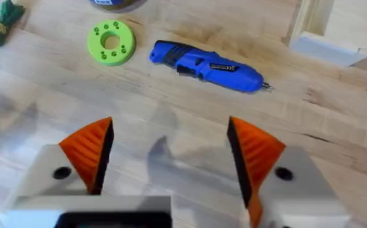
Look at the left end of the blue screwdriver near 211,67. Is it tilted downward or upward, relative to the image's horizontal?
up
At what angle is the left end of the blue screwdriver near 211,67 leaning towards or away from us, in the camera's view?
away by 3°
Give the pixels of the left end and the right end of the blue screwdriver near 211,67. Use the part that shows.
152,47 and 273,90
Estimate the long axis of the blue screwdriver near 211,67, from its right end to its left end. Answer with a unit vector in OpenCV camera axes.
[-0.92, -0.37, 0.09]
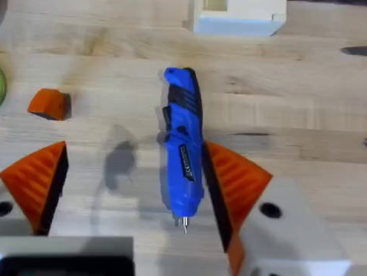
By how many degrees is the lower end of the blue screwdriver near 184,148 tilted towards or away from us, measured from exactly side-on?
towards by 3°
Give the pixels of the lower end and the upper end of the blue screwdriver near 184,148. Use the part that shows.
183,232 and 184,67
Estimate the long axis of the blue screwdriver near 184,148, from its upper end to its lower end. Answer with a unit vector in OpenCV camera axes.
[0.00, 1.00, -0.09]
